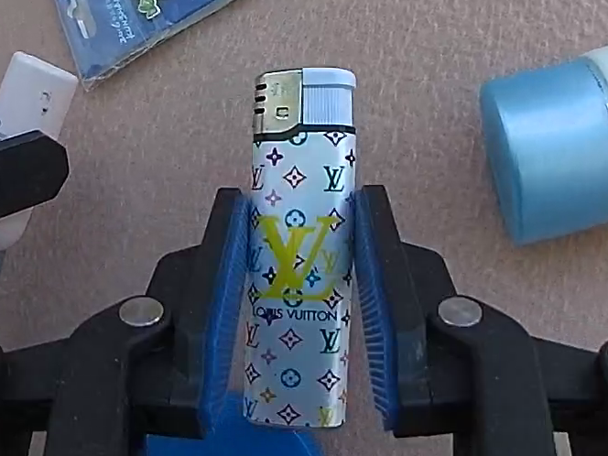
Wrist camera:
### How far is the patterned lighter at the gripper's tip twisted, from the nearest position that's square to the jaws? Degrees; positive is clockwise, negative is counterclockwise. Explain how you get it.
Ends: upper [307, 68]; lower [292, 427]
Axis, lower to upper (right, down, forward): [0.04, -1.00, 0.00]
Fingers: [-0.01, -0.53, 0.85]
Result: 3

